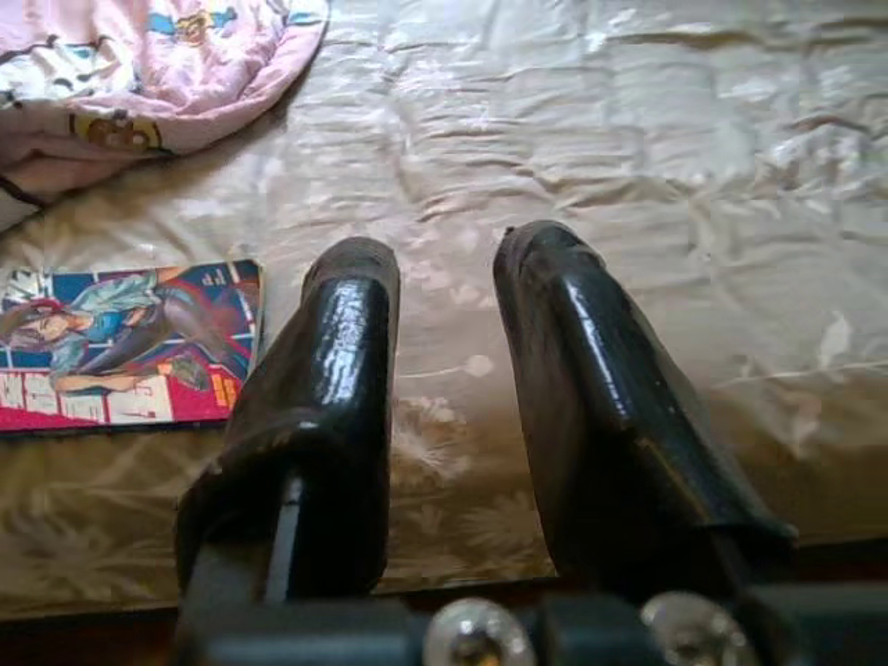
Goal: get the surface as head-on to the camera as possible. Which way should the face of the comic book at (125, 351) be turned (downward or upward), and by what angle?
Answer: turn it downward by 36 degrees
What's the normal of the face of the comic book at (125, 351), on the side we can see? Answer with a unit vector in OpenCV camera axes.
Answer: [0.03, -0.57, -0.82]
